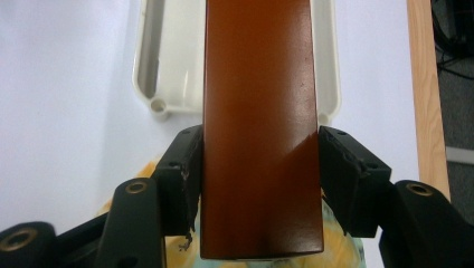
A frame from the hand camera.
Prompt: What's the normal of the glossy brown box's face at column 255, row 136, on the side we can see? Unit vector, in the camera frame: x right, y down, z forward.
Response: [0.08, -0.15, -0.99]

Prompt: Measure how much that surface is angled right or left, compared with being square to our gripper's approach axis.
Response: 4° right

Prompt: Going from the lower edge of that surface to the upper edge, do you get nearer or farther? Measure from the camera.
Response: Farther

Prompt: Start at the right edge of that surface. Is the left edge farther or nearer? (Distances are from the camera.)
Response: Nearer

